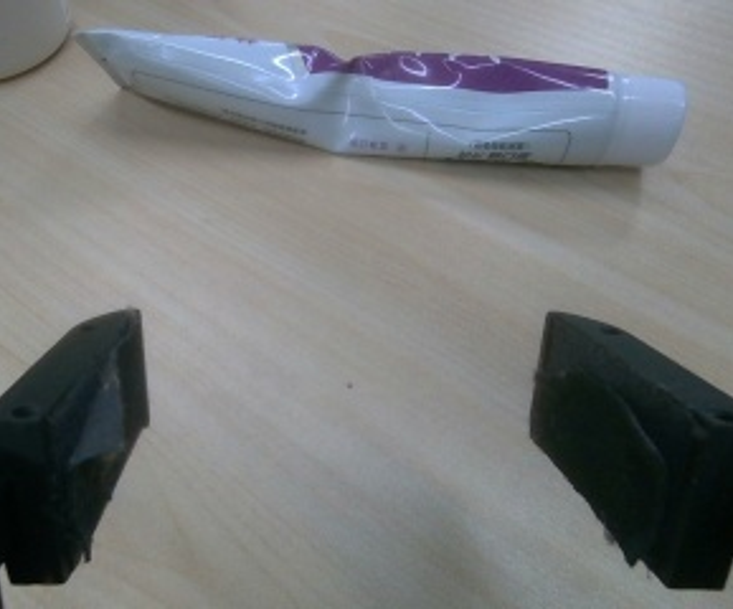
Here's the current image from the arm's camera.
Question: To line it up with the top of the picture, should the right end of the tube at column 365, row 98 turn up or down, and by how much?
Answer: turn it up by 7°

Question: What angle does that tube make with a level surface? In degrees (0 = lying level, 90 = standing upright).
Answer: 2°

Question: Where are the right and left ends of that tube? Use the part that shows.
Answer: column 677, row 137 and column 78, row 63

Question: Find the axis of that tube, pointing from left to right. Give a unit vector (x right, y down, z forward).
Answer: x=0.99, y=0.16, z=0.04

